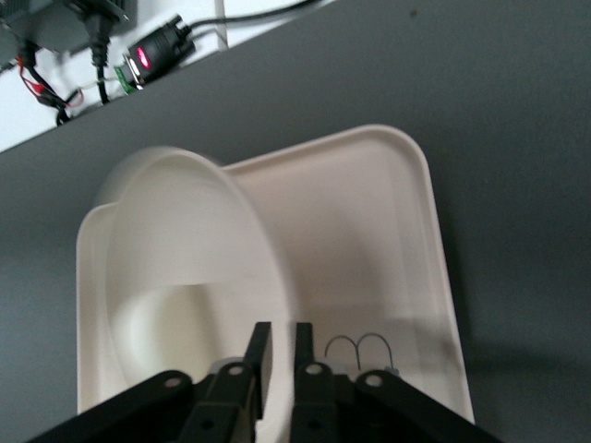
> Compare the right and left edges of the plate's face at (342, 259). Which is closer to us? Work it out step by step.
Normal (right, down, forward): [-0.43, -0.13, -0.90]
Result: The right edge.
